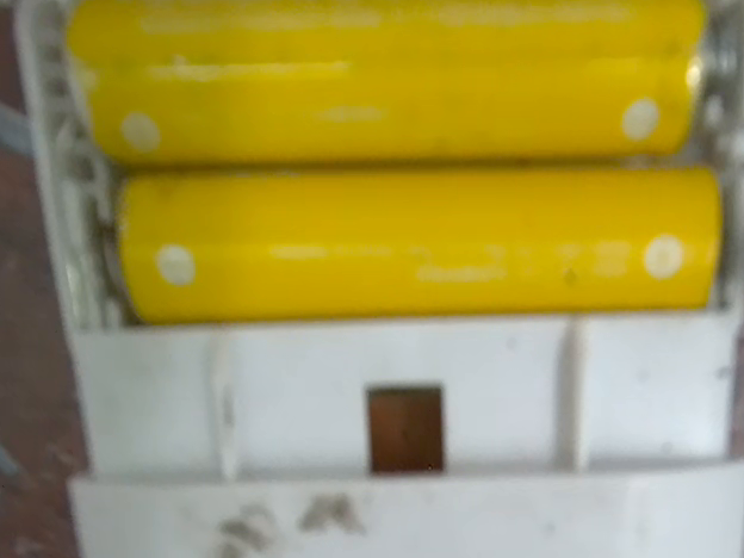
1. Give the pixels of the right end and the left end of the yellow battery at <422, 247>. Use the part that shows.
<719, 243> and <119, 251>
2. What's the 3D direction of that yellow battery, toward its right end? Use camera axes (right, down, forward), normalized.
x=0.99, y=-0.03, z=-0.11
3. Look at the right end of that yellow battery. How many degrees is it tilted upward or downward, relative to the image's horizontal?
up by 1 deg
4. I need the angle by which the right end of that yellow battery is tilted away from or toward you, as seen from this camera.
toward by 3 deg
